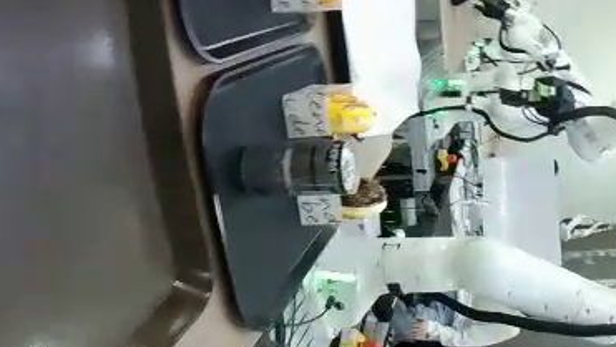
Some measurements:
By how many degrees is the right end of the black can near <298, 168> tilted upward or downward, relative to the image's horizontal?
up by 5°

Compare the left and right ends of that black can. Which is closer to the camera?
right

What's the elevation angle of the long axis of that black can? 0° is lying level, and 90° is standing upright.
88°

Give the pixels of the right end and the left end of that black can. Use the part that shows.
<358, 163> and <239, 173>

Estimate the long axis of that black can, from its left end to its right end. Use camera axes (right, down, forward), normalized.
[0.93, -0.07, -0.36]

